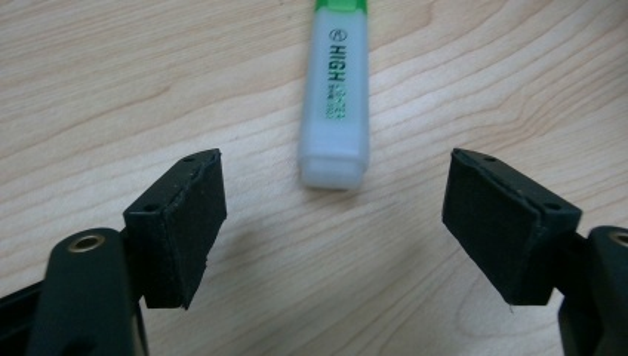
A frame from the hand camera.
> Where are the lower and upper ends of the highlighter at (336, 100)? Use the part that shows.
(333, 188) and (338, 0)
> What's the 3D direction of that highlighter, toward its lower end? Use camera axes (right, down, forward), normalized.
(-0.05, 0.91, -0.41)
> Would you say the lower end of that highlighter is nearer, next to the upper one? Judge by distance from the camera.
Yes.
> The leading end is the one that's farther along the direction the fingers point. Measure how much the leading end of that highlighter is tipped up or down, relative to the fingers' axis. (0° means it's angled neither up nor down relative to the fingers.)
Up by 48 degrees.
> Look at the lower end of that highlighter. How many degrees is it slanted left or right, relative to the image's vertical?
Left by 1 degree.
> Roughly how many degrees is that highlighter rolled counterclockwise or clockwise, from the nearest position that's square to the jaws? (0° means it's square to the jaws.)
Clockwise by 4 degrees.
